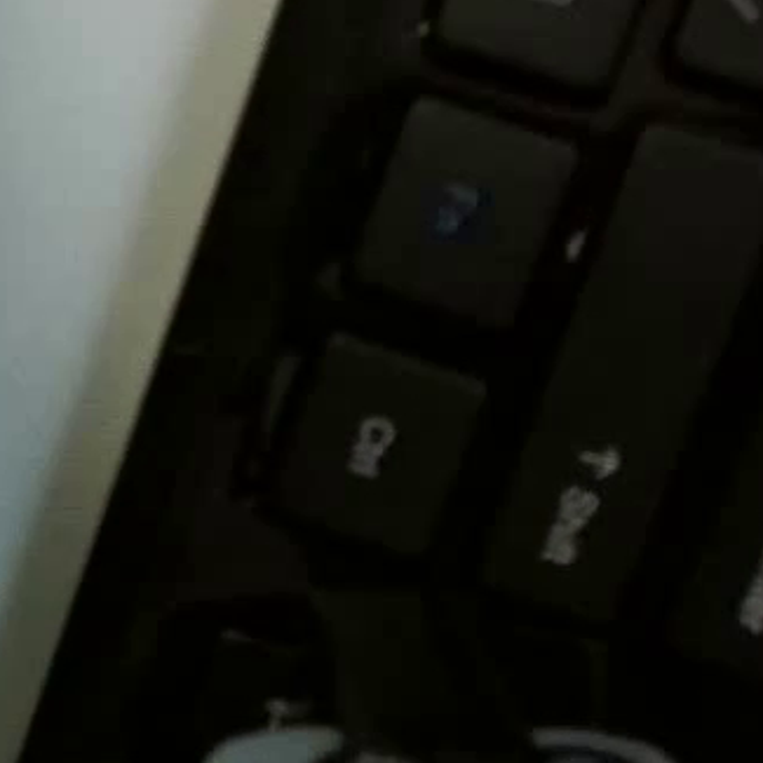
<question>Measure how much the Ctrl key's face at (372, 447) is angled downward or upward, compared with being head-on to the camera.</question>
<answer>2° downward</answer>
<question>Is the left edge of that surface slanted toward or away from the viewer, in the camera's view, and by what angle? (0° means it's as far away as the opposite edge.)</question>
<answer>1° away from the viewer</answer>
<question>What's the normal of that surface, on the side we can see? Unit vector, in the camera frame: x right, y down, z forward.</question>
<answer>x=-0.02, y=-0.01, z=-1.00</answer>
